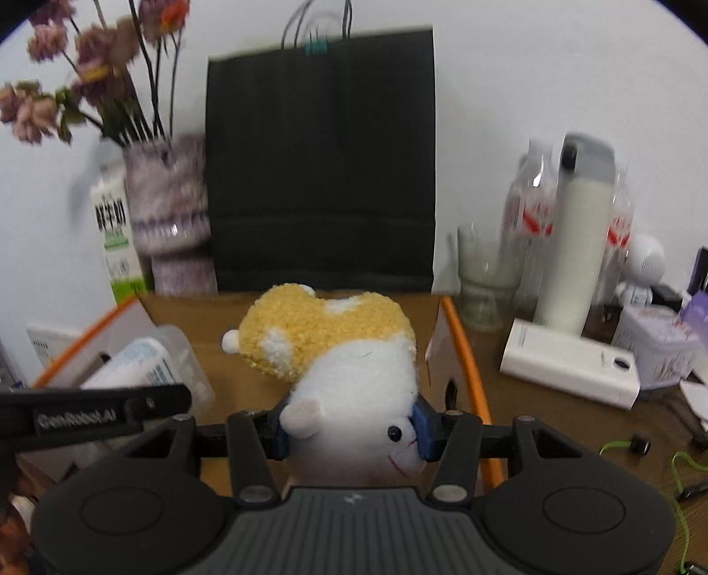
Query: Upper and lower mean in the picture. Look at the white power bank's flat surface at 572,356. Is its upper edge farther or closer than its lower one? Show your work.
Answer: Normal (right, down, forward): [-0.07, -0.88, -0.47]
Result: Farther
